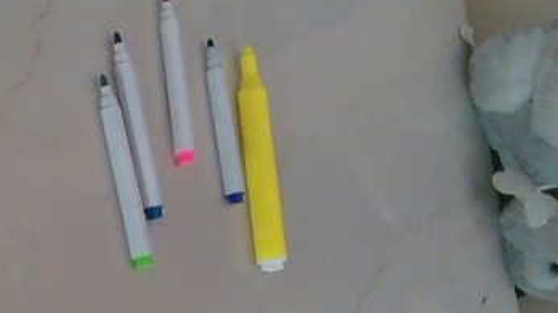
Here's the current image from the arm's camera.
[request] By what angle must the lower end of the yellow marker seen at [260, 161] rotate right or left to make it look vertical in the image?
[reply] Turn it left by 7°.
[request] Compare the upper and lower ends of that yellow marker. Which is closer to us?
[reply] Lower.
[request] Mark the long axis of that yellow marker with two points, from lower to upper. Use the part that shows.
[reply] [272, 271] and [246, 47]
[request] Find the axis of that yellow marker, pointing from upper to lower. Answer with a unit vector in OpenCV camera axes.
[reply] (0.13, 0.97, -0.22)
